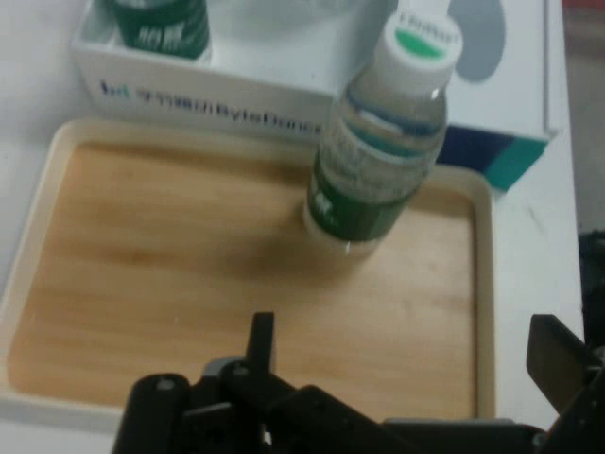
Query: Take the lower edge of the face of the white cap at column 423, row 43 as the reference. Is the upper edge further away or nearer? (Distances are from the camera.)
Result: further away
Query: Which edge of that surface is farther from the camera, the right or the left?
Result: right
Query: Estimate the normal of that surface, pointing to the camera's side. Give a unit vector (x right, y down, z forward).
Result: (0.09, -0.34, -0.93)
